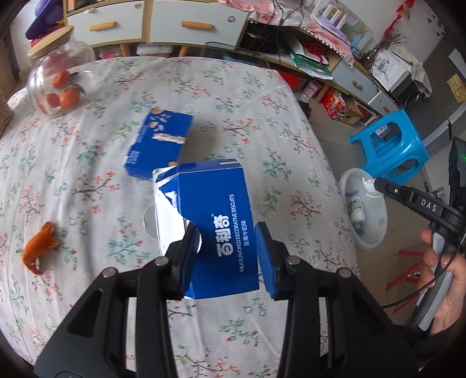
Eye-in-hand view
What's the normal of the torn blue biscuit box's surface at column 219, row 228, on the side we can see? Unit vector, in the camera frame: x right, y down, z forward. (0.15, -0.18, -0.97)
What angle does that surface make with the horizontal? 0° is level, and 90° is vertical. 14 degrees.
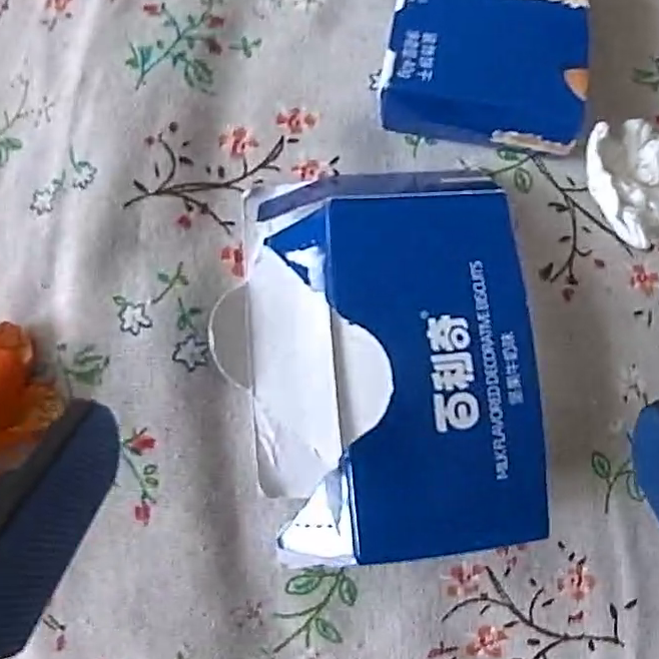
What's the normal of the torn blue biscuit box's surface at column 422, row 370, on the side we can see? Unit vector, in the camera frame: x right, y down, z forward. (-0.02, -0.19, -0.98)
